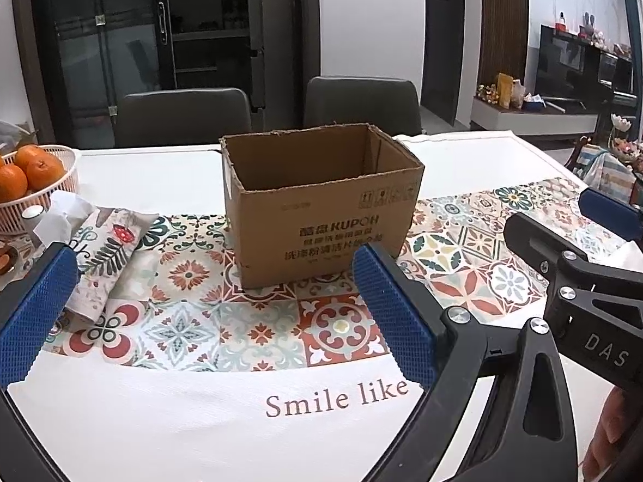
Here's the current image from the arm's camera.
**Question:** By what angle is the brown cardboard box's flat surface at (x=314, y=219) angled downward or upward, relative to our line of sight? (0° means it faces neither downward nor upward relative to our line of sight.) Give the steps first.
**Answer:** Normal (right, down, forward): [0.34, 0.64, -0.69]
Result: downward by 39 degrees

